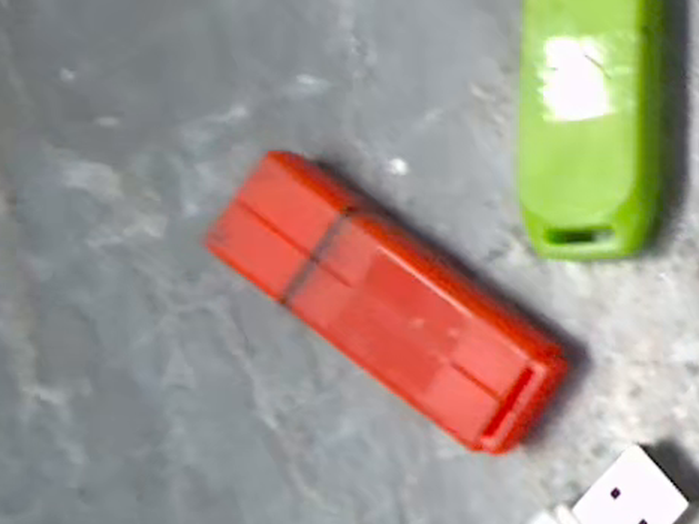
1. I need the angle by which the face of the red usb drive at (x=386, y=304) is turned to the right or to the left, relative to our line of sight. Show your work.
Normal (right, down, forward): x=-0.62, y=-0.06, z=-0.78
Result: left by 37°
